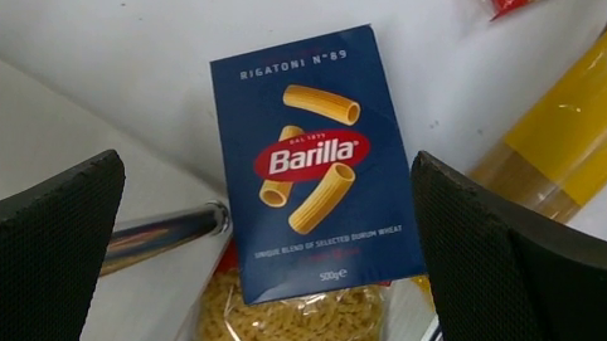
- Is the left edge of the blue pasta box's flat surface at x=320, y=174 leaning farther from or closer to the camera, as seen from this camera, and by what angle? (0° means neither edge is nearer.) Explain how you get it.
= Normal (right, down, forward): x=-0.11, y=-0.18, z=-0.98
Result: 5 degrees farther.
